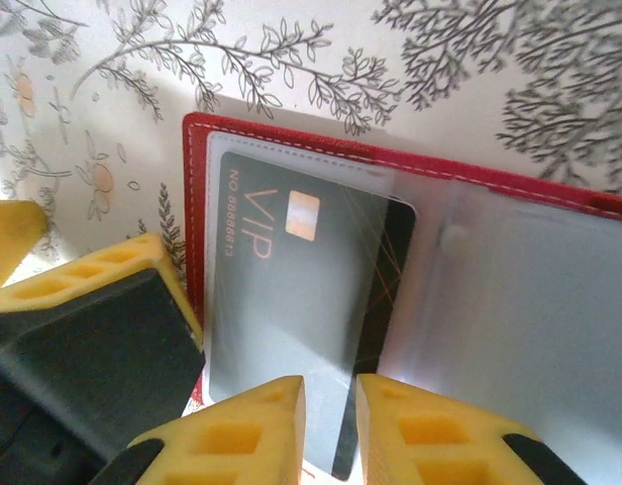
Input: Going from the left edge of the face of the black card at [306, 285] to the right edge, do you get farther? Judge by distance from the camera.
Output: no
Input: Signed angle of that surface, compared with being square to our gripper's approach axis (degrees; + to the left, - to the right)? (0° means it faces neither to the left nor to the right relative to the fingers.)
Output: 31
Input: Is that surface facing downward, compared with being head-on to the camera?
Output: yes
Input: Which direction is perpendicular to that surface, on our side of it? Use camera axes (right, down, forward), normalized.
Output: (-0.54, 0.25, -0.81)
